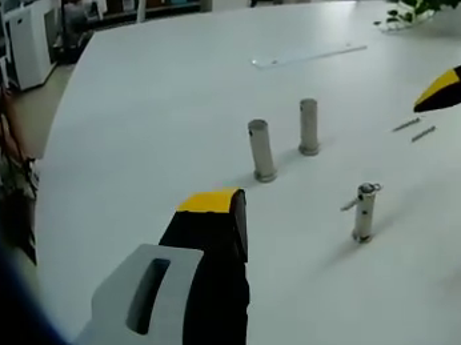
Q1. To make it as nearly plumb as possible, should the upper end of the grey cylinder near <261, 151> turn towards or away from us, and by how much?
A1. Turn it towards us by 1°

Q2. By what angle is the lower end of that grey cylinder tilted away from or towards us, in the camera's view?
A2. Away by 38°

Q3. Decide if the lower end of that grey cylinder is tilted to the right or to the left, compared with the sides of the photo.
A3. Right

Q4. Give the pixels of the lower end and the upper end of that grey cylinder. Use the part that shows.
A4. <267, 181> and <257, 120>

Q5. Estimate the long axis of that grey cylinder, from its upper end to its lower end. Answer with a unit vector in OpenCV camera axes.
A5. x=0.18, y=0.74, z=0.65

